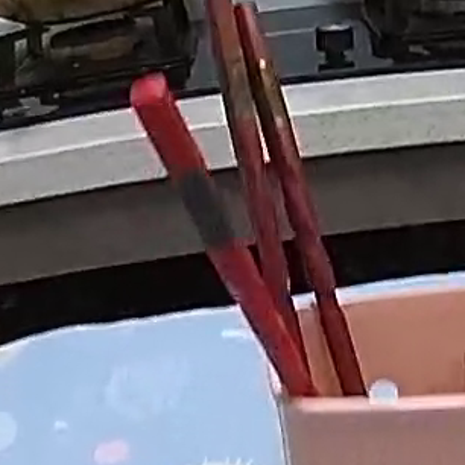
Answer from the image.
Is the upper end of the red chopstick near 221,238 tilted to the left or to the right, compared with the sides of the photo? To the left.
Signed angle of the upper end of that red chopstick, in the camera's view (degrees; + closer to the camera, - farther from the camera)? 40
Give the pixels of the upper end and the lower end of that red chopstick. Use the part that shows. 138,79 and 307,397
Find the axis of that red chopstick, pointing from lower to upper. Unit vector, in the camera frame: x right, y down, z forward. (-0.36, -0.69, -0.62)
